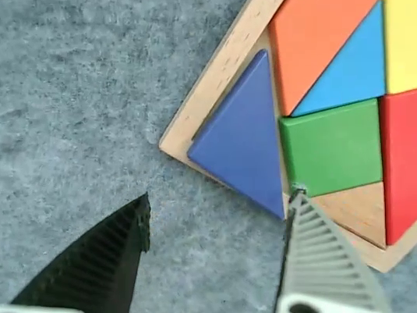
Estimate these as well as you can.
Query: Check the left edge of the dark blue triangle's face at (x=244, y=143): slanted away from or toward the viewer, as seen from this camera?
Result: Toward the viewer
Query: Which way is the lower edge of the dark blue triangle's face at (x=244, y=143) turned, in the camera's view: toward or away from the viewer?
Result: Away from the viewer
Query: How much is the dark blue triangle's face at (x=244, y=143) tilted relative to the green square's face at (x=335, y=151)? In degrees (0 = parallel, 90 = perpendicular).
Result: 3°
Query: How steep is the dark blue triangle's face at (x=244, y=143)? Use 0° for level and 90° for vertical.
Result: 2°
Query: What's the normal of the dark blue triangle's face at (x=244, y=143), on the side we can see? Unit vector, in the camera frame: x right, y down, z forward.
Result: [0.15, 0.34, -0.93]
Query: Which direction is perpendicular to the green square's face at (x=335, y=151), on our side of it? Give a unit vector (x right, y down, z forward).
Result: [0.11, 0.37, -0.92]
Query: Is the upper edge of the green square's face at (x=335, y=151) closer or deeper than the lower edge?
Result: Closer
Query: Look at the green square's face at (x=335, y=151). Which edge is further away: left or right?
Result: The right edge
